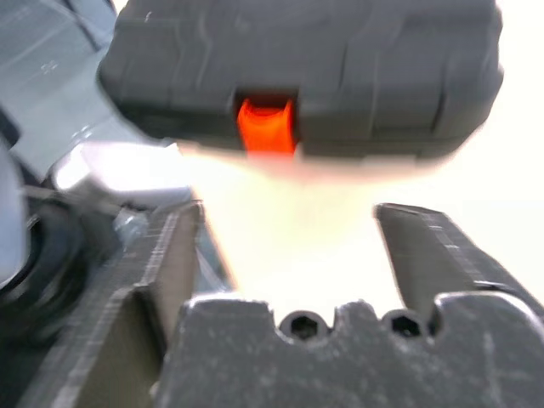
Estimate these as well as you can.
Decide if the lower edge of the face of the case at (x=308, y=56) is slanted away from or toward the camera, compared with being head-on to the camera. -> Toward.
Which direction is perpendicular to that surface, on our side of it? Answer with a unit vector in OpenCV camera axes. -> x=-0.18, y=-0.36, z=-0.92
